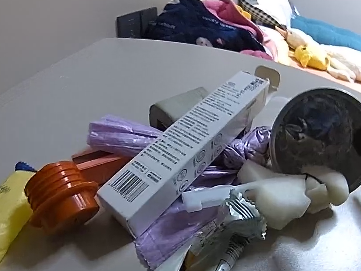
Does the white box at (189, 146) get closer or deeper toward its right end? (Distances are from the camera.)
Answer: Deeper.
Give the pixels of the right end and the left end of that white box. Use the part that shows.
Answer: (264, 77) and (115, 218)
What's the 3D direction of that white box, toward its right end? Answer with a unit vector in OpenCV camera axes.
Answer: (0.66, -0.60, 0.45)
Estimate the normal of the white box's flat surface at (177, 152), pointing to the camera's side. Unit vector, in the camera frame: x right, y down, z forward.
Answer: (-0.09, -0.67, -0.74)
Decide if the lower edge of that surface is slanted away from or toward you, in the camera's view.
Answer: Toward me.
